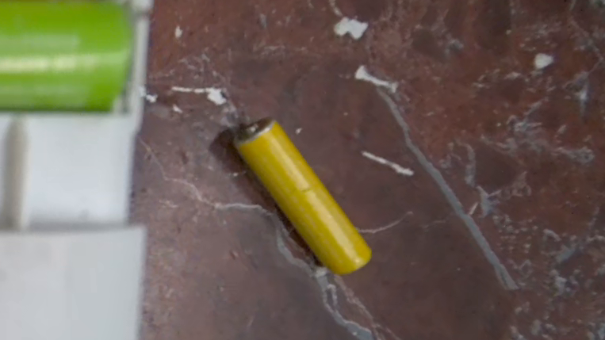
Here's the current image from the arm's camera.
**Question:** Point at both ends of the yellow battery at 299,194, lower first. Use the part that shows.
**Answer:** 355,270 and 248,123

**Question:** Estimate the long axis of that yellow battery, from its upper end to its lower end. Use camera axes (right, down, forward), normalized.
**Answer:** x=0.51, y=0.79, z=0.34

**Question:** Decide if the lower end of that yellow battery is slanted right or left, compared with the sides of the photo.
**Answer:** Right

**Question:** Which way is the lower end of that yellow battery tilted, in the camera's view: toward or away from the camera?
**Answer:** Away from the camera

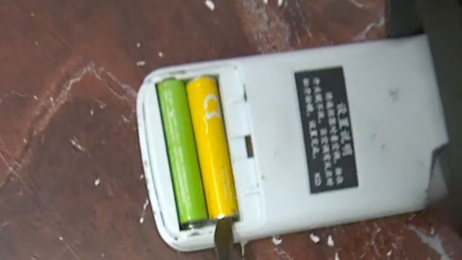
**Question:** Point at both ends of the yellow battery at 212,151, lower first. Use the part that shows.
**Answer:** 225,217 and 198,77

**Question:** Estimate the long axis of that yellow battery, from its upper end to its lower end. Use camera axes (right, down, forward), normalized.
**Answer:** x=0.21, y=0.92, z=-0.32

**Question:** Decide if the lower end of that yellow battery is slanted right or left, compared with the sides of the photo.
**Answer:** Right

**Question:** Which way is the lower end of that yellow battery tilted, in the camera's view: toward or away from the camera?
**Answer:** Toward the camera

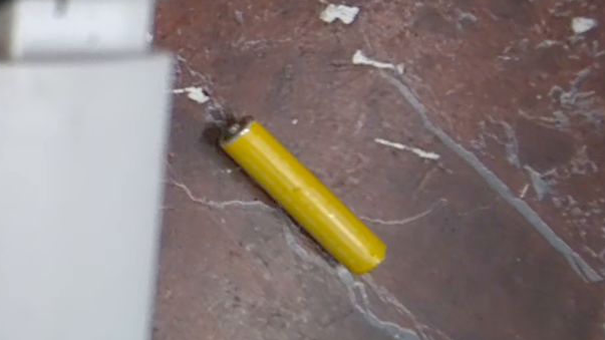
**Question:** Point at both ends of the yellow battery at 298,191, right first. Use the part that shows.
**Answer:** 376,267 and 230,124

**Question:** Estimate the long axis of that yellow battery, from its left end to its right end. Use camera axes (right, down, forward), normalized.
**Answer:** x=0.65, y=0.70, z=0.29

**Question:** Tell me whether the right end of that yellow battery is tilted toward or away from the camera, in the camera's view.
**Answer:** Away from the camera

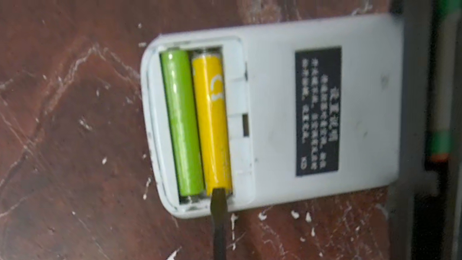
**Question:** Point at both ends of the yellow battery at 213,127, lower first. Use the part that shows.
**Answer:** 218,193 and 207,51

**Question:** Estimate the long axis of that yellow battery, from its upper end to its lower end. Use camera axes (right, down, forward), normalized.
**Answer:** x=0.09, y=0.99, z=-0.14

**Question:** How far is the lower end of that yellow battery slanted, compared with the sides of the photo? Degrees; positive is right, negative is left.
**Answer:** 4

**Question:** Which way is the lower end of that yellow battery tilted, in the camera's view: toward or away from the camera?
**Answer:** Toward the camera

